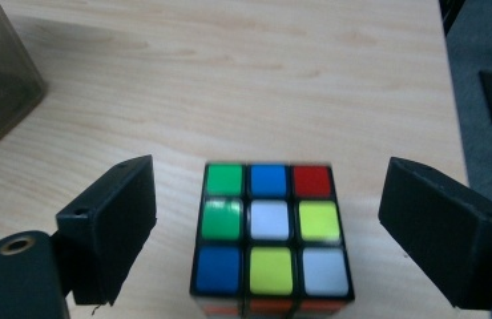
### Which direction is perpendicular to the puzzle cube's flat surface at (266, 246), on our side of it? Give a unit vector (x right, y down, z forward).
(-0.04, -0.60, -0.80)

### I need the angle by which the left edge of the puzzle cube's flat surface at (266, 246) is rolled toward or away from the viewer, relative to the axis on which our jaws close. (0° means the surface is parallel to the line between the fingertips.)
away by 4°

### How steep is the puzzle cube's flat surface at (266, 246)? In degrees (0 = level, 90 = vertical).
2°

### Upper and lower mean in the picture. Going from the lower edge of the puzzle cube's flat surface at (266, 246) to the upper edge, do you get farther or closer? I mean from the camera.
farther

